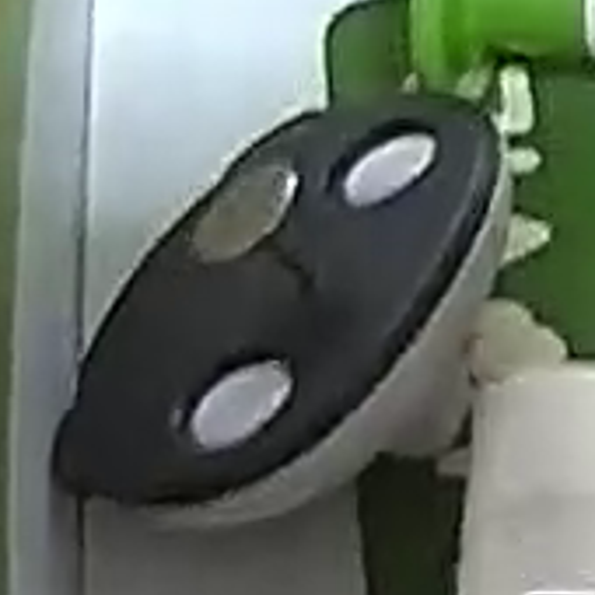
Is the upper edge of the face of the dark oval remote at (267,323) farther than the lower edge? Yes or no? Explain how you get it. Normal (right, down, forward): x=-0.51, y=-0.67, z=-0.54
Result: yes
